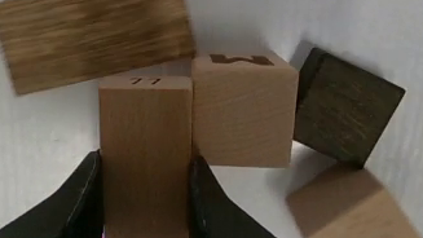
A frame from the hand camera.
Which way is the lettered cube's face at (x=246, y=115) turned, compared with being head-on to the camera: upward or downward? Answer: downward
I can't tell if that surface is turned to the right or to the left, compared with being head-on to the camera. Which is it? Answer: to the right
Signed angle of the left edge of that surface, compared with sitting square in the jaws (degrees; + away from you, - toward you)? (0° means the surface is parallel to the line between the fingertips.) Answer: -3
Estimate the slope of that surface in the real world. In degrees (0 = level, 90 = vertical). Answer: 4°
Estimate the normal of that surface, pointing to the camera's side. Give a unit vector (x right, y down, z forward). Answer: x=0.12, y=0.24, z=-0.96
